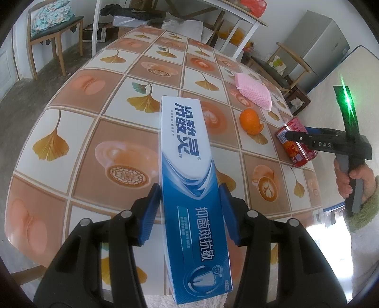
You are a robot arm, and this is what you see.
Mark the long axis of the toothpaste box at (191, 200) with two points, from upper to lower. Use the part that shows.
(180, 94) and (203, 302)

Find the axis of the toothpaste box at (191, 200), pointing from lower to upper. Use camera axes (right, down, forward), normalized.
x=-0.10, y=-0.84, z=0.53

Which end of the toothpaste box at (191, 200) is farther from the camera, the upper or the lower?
upper

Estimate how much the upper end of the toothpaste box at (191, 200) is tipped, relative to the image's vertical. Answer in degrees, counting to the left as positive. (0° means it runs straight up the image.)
6

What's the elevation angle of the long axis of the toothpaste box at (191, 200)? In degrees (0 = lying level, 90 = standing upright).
3 deg

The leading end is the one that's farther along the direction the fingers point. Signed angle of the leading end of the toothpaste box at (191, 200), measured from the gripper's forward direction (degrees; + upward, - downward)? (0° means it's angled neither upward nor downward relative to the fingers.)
41

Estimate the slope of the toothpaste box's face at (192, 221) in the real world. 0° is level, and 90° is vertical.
8 deg

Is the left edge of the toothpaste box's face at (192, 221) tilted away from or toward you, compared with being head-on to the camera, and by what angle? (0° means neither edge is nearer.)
toward by 15 deg

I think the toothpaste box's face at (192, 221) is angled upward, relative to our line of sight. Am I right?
yes

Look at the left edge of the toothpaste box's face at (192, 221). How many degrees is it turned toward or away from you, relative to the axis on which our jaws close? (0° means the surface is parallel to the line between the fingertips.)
toward by 13 deg

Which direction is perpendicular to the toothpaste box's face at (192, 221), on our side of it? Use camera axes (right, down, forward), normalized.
x=0.23, y=-0.55, z=-0.80

